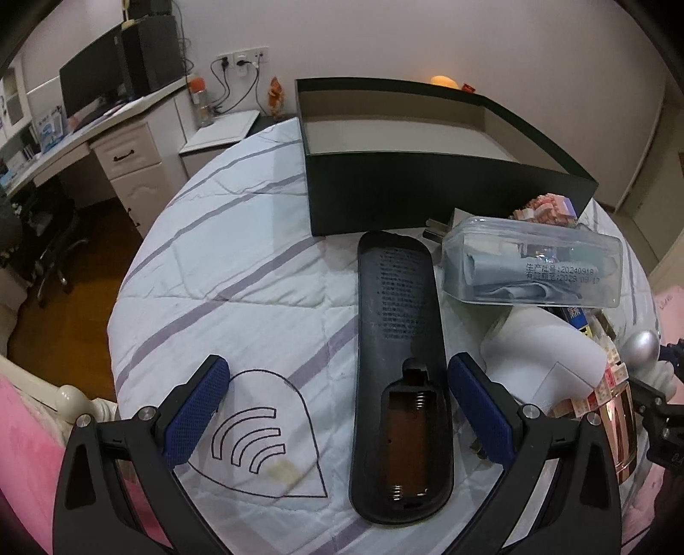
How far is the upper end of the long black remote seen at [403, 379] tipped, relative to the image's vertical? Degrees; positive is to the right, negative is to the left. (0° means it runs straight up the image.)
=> -3
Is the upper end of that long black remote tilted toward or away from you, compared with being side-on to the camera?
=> Away from me.
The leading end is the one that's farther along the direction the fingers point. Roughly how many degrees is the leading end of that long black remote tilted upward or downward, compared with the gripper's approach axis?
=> Upward by 40°.
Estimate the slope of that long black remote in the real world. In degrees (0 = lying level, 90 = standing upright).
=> 1°.
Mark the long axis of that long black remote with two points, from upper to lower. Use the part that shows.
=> [388, 229] and [403, 525]
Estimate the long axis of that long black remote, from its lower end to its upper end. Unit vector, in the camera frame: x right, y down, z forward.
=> x=0.02, y=-0.81, z=0.59
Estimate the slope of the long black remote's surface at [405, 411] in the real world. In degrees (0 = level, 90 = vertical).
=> 3°.
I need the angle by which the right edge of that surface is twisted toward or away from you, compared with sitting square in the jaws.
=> Away from me by 2°.
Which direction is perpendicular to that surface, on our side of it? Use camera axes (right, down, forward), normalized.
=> x=0.06, y=-0.58, z=-0.82
